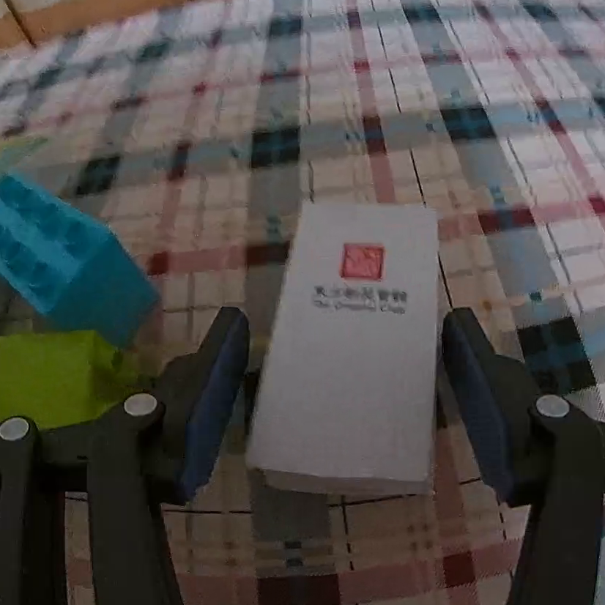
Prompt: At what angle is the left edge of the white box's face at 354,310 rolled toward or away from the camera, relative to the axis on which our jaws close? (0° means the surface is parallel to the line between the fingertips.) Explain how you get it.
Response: Normal (right, down, forward): [-0.09, -0.46, -0.89]
Line between the fingertips: [1.00, 0.01, -0.08]
Result: Away by 1 degree.

